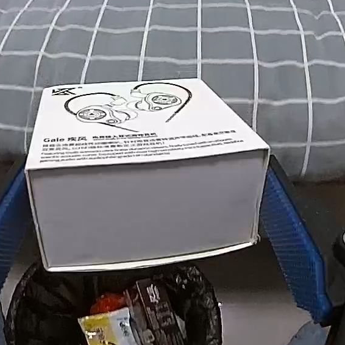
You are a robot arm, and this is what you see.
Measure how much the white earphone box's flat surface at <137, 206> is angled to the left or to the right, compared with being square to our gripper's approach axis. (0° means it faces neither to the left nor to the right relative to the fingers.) Right by 8 degrees.
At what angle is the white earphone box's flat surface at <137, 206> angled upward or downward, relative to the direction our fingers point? Up by 4 degrees.
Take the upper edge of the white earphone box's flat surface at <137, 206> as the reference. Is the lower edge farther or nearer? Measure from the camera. Farther.
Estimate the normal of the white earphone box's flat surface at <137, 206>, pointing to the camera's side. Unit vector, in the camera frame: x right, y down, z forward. [0.19, 0.44, -0.88]
